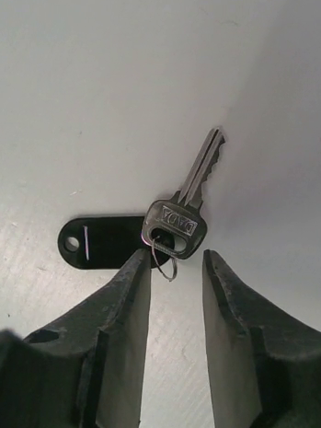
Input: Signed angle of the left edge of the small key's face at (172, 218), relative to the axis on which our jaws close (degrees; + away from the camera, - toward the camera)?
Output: 11
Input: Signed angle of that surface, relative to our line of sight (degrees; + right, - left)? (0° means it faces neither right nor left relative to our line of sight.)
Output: -12
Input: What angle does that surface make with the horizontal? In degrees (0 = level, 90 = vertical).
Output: 10 deg
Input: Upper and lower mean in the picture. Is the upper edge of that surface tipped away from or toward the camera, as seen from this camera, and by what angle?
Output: 5 deg toward
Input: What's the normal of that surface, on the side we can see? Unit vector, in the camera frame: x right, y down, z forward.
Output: x=-0.24, y=0.08, z=-0.97
